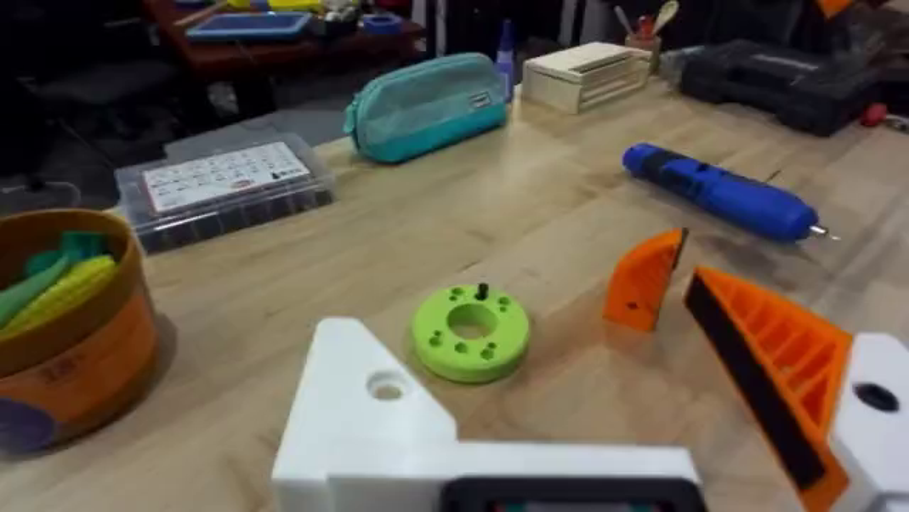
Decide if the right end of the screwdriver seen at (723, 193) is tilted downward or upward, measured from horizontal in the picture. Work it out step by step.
Ends: right (833, 243); left (627, 150)
Result: Down
